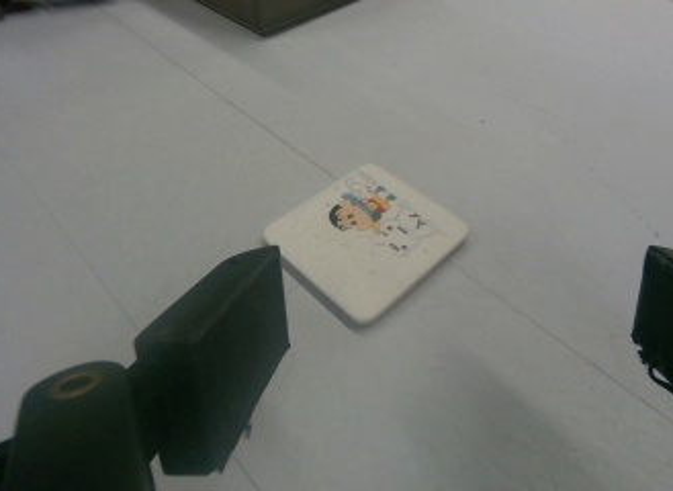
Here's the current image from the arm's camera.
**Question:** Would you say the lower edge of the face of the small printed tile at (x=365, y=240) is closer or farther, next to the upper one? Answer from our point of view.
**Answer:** Closer.

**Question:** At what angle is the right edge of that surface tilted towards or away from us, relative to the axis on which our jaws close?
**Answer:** 1 degree away from us.

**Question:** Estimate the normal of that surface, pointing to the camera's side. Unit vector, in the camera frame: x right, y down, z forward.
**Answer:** x=-0.13, y=-0.60, z=-0.79

